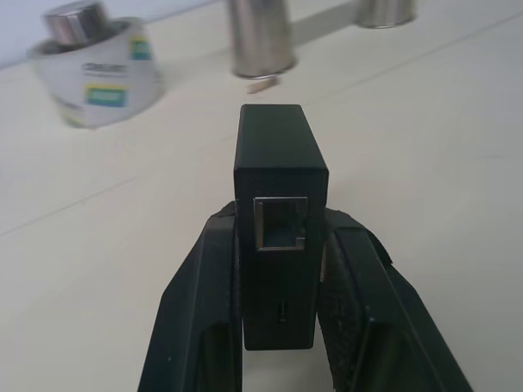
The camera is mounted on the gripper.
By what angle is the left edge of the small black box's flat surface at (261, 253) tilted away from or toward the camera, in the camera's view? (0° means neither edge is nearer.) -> 1° toward the camera.
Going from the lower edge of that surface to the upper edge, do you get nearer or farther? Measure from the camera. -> Nearer.
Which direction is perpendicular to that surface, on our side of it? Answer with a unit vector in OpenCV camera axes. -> (0.02, 0.37, -0.93)
